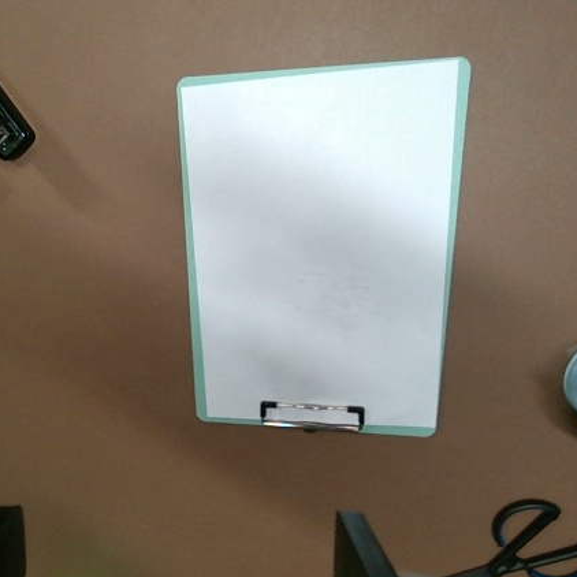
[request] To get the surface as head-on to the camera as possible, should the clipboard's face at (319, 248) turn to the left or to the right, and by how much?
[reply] turn it 3 degrees right
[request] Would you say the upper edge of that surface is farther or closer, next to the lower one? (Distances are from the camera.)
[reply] closer
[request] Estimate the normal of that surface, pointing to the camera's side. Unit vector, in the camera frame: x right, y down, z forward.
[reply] [-0.11, 0.23, -0.97]
